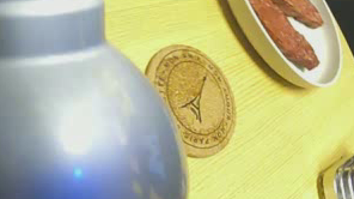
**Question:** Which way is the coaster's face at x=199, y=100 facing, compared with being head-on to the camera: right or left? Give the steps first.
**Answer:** Normal (right, down, forward): (0.55, -0.30, -0.78)
Result: Right.

